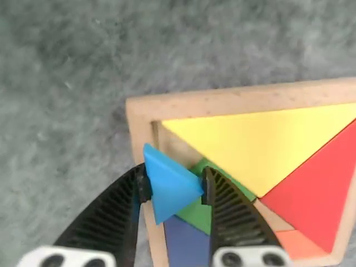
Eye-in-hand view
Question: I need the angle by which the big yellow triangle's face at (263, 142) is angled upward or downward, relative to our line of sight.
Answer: down by 28 deg

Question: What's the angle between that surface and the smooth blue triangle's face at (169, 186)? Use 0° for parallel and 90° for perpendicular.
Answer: 6 deg

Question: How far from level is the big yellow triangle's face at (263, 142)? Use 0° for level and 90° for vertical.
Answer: 1 deg

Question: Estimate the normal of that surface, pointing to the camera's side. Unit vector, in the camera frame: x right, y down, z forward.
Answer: x=0.03, y=0.41, z=-0.91

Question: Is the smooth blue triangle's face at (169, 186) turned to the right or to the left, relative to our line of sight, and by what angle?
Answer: left by 7 deg

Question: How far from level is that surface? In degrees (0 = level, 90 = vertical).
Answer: 7 deg

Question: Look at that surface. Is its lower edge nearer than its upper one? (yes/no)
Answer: no

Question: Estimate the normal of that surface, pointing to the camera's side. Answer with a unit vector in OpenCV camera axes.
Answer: x=-0.07, y=0.41, z=-0.91

